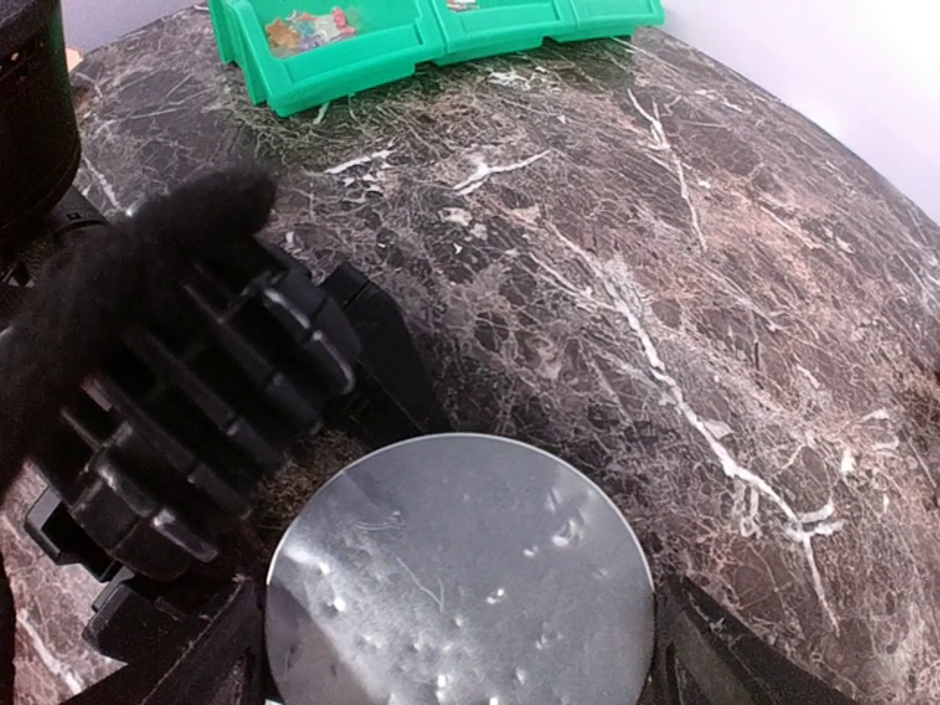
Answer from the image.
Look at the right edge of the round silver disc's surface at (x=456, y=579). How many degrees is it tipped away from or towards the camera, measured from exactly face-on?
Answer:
1° away from the camera.
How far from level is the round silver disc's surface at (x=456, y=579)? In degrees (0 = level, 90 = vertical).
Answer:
2°.
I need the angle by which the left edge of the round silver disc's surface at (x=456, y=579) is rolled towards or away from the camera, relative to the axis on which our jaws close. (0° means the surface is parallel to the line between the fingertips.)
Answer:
1° towards the camera.
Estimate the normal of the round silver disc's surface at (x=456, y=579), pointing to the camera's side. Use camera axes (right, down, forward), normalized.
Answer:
(0.04, -0.52, -0.86)
